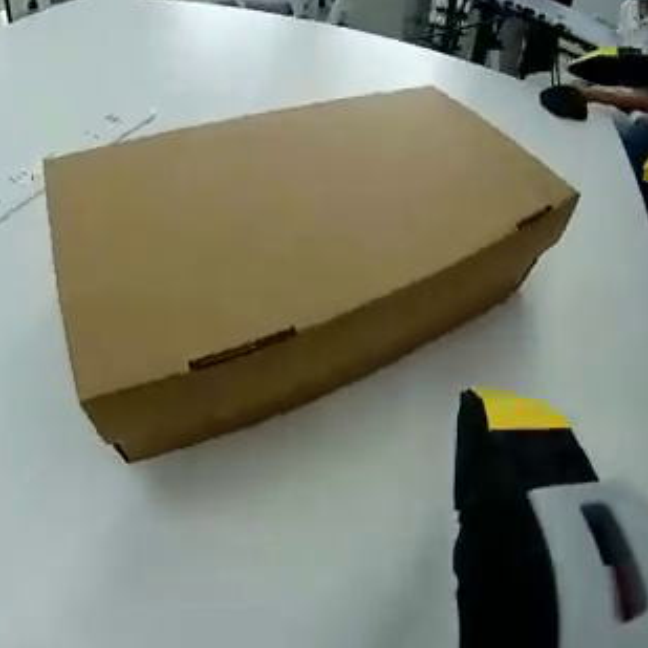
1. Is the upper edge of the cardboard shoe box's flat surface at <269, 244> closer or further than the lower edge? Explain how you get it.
Normal (right, down, forward): (0.16, -0.57, -0.80)
Result: further
